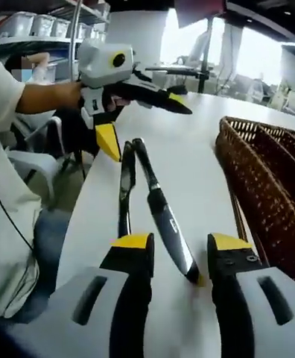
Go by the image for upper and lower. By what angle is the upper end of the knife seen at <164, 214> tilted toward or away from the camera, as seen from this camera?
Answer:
away from the camera by 43°
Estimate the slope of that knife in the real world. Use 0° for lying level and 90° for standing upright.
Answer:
0°
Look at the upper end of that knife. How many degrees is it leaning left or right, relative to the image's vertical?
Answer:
left by 21°
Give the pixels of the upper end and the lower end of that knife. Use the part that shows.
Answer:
<137, 138> and <195, 288>
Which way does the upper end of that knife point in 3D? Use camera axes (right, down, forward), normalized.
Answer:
(-0.21, -0.66, 0.72)
